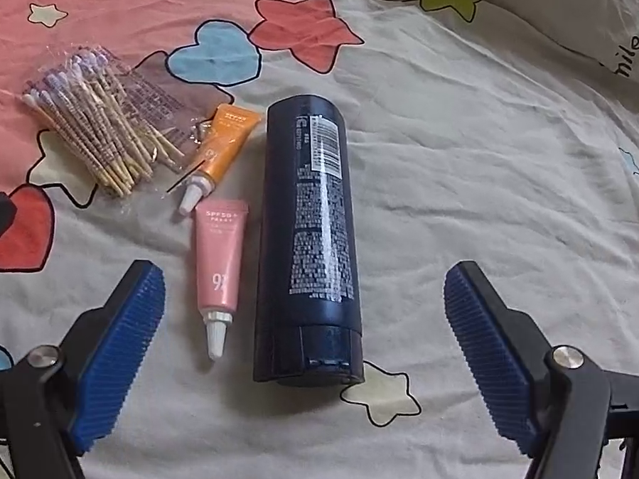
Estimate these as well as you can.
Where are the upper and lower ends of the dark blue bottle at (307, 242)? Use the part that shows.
(300, 94) and (315, 389)
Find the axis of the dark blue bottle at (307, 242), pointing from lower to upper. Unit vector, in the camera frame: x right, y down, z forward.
x=-0.06, y=-0.89, z=0.45
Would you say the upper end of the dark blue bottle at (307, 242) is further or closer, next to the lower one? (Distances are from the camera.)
further
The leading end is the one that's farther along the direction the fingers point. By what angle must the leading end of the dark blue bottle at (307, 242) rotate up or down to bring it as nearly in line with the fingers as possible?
turn it 37 deg down
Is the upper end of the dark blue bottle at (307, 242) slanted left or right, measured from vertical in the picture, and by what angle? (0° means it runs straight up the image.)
3 deg left
